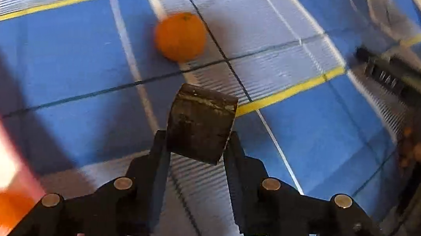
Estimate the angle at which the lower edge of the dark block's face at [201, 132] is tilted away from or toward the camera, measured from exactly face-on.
Away from the camera by 24 degrees.
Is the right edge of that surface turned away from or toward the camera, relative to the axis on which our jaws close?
Toward the camera.
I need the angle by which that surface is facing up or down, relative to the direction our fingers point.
Up by 5 degrees.
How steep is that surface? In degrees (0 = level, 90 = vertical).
47 degrees.
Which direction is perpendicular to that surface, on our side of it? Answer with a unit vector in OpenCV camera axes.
x=-0.11, y=0.35, z=-0.93
